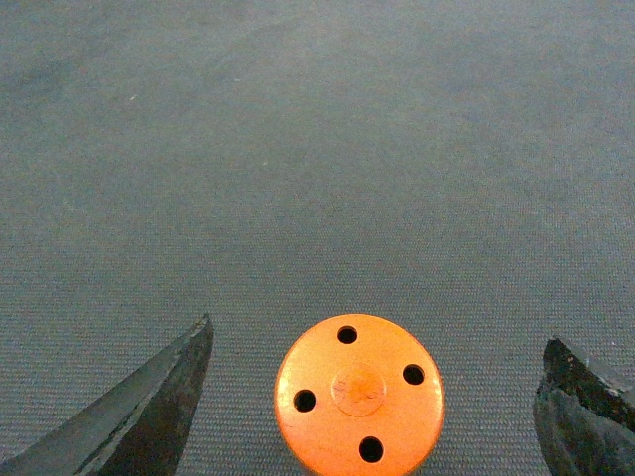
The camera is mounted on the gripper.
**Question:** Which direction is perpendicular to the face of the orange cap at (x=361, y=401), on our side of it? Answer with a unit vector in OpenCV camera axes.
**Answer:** x=-0.04, y=-0.68, z=-0.73

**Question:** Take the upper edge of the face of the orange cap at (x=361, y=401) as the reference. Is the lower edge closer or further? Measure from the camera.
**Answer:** closer

